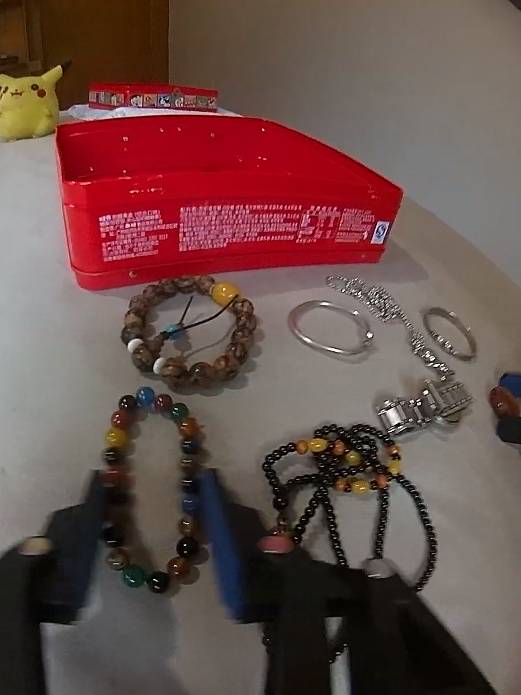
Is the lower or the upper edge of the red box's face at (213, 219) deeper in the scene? The lower edge
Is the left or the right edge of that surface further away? The right edge
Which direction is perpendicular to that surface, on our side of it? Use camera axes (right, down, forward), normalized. x=0.44, y=0.68, z=-0.59
